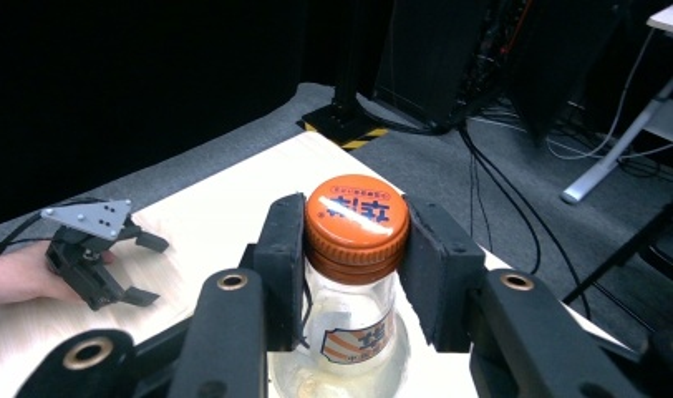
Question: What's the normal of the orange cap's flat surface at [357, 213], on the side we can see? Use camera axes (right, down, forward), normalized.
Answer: (0.04, -0.74, -0.67)

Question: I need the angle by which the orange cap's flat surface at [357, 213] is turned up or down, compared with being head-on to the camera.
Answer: Up by 46 degrees.

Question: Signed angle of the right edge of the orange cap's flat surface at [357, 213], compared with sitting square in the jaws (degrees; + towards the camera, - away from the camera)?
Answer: 0

